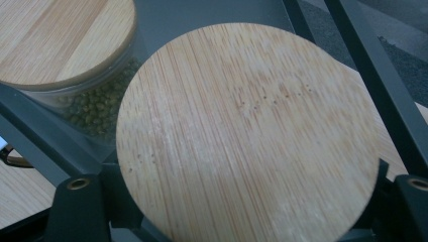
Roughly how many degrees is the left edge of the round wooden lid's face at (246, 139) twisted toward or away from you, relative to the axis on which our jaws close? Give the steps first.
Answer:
Normal (right, down, forward): [-0.03, -0.29, -0.96]
Line between the fingertips: [1.00, 0.01, 0.01]
Result: 2° away
